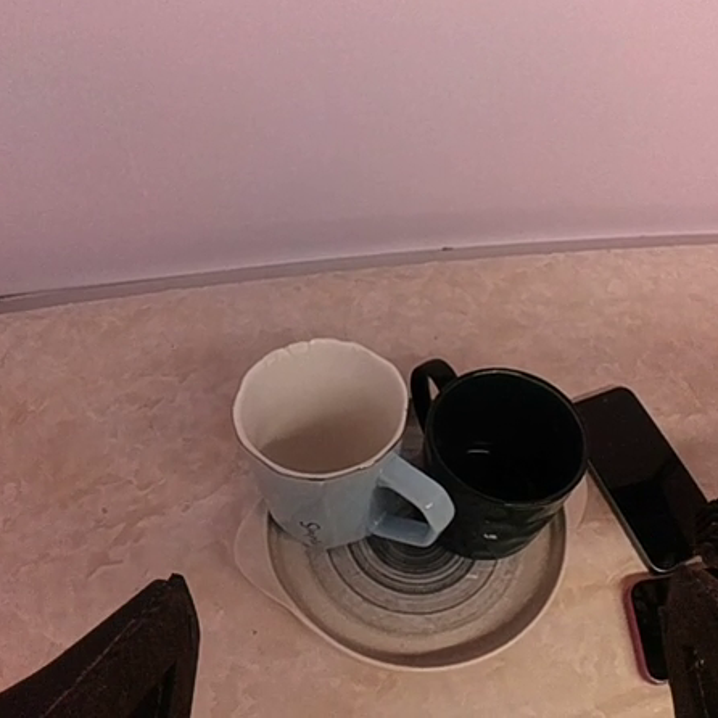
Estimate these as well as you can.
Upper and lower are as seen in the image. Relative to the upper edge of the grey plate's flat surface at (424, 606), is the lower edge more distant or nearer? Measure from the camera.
nearer

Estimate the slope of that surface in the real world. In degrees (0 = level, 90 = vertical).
3 degrees

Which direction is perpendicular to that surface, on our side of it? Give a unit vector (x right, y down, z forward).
x=0.00, y=-0.62, z=-0.79

